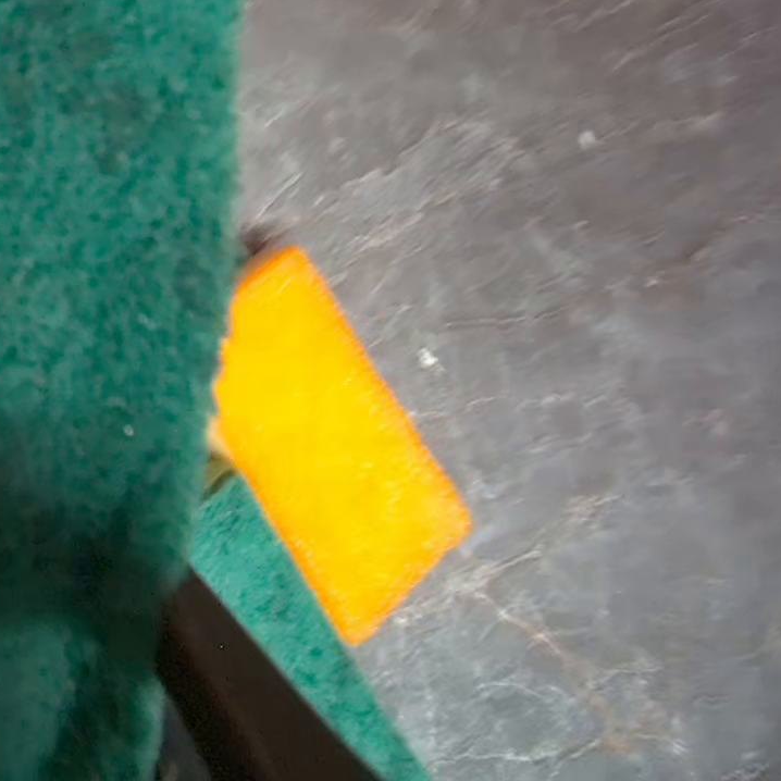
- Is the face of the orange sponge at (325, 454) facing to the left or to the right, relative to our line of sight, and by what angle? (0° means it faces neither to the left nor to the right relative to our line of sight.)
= 40 degrees to the right
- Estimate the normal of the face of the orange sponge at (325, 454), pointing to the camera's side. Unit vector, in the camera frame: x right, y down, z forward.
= x=0.69, y=0.03, z=-0.72
